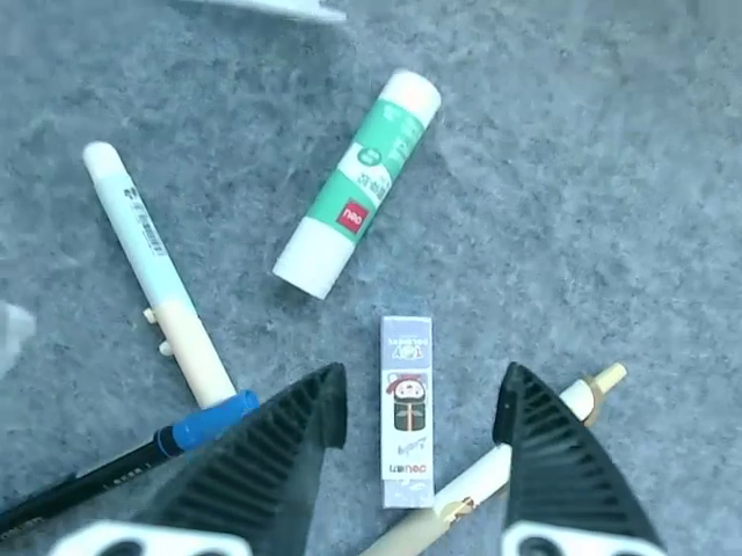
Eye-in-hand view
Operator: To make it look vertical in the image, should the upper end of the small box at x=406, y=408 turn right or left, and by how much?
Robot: 0 degrees.
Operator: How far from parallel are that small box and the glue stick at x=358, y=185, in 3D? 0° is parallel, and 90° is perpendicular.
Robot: 30 degrees.
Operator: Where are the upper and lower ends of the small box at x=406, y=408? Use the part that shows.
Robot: x=406, y=316 and x=405, y=508
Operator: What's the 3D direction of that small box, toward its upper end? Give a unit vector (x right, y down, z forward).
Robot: x=0.01, y=-1.00, z=0.08
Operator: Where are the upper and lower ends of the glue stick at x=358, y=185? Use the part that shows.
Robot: x=424, y=78 and x=295, y=286
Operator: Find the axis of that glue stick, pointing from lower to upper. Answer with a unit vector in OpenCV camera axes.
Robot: x=0.51, y=-0.85, z=0.11
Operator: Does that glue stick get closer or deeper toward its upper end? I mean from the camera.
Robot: Deeper.
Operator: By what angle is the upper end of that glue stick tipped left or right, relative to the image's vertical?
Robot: 32 degrees right.
